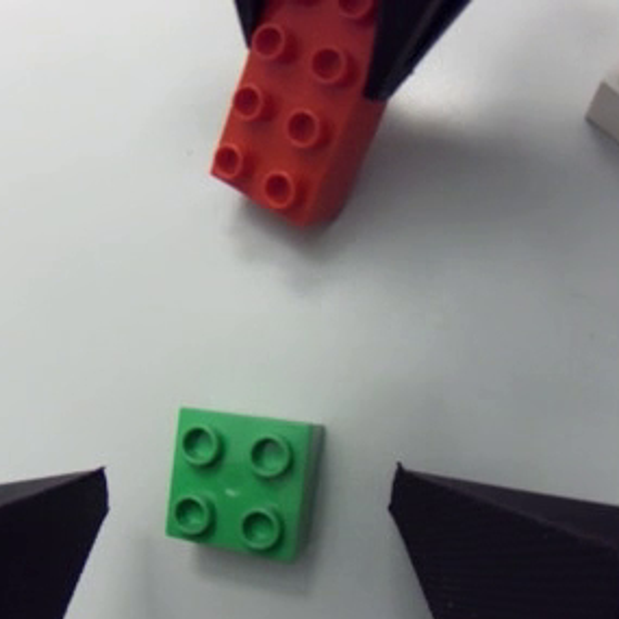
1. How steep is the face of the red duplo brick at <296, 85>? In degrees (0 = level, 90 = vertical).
37 deg.
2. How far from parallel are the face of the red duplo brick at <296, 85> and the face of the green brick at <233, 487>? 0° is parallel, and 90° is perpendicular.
37 deg.
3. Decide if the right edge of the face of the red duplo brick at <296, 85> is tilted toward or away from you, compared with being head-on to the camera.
Toward.
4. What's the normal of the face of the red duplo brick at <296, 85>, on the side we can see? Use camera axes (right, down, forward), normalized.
(-0.46, 0.33, -0.82)
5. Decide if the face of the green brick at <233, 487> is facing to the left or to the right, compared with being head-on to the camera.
Left.
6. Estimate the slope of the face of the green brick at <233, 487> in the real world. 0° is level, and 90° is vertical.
3 deg.
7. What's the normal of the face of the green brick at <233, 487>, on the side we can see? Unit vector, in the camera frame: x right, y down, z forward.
(-0.14, -0.19, -0.97)
